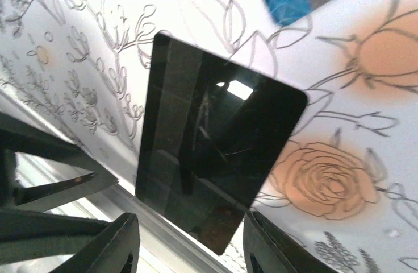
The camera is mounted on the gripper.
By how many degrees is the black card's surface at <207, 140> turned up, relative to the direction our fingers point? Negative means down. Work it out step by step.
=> Normal (right, down, forward): (-0.46, 0.40, -0.79)
Fingers: (-0.04, -0.42, 0.91)
Result: -3
